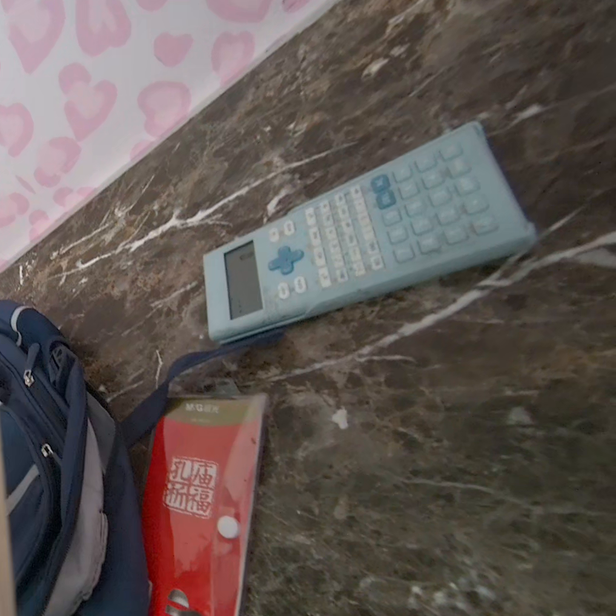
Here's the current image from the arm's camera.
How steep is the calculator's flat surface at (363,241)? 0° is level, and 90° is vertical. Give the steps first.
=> Normal (right, down, forward): (-0.31, -0.45, -0.83)
Up: (-0.31, -0.46, -0.83)
Result: 1°
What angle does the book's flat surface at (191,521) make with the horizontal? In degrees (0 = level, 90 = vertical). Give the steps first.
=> Normal (right, down, forward): (-0.32, -0.45, -0.83)
Up: (-0.31, -0.46, -0.83)
Result: 1°
